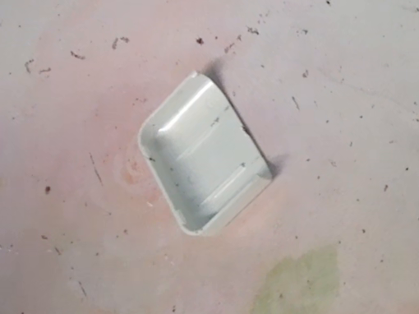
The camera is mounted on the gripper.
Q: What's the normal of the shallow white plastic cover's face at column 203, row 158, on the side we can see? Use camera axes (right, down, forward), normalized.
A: x=-0.58, y=-0.27, z=-0.77
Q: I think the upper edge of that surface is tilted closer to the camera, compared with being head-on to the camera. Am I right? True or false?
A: False
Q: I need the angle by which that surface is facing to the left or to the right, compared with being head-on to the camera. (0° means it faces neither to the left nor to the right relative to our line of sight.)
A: 37° to the left
